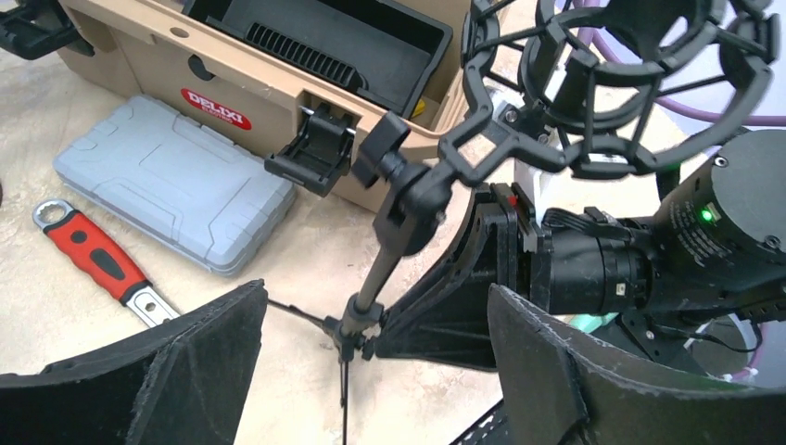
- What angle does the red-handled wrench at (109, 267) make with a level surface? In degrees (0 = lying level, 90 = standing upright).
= 1°
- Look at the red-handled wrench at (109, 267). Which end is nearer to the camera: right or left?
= the right end
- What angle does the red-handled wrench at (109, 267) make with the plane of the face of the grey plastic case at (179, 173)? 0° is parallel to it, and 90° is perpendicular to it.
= 1°
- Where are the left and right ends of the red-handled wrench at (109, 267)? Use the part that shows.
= (42, 202) and (167, 324)
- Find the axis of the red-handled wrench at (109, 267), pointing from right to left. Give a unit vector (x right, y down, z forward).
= (-0.75, -0.64, 0.12)
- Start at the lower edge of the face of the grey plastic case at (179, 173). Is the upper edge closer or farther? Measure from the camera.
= farther
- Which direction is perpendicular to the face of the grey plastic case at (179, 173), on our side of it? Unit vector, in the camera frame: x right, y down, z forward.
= (0.21, -0.43, -0.88)
